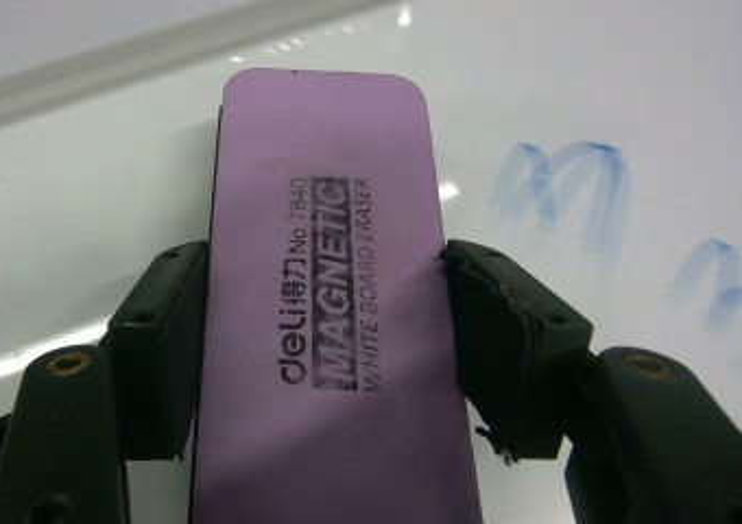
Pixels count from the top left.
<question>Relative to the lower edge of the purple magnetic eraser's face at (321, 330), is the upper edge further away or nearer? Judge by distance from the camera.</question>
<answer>Further away.</answer>
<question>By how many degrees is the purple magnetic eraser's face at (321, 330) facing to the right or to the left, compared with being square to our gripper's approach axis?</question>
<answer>3° to the right.</answer>
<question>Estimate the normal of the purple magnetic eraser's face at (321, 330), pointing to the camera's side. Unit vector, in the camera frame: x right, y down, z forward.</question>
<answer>(0.22, -0.37, -0.90)</answer>
